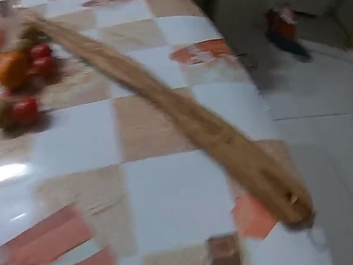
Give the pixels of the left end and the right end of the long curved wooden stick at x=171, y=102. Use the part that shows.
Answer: x=17, y=11 and x=306, y=221
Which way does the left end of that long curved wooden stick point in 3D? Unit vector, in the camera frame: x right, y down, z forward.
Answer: x=-0.71, y=-0.59, z=0.38
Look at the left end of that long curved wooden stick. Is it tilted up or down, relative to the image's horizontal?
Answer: Up
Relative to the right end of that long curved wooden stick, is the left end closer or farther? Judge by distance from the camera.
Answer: Farther
